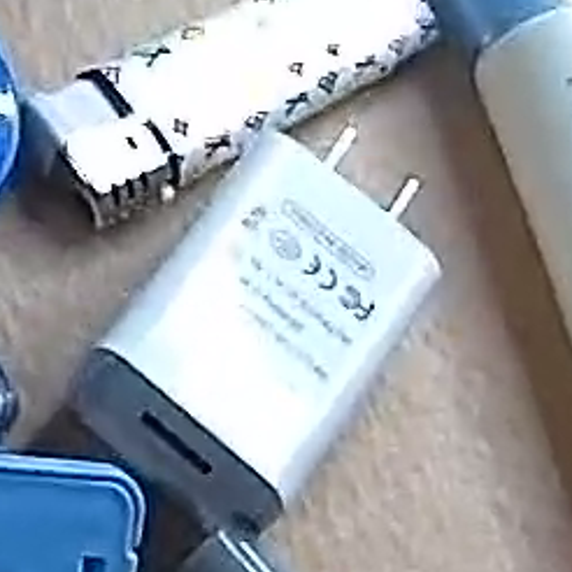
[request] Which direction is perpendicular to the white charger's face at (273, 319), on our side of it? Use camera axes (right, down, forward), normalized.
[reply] x=0.35, y=-0.44, z=-0.83
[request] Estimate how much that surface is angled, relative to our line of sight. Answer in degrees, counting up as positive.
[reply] 26
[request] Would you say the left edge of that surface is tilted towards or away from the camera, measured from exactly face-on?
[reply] Towards.
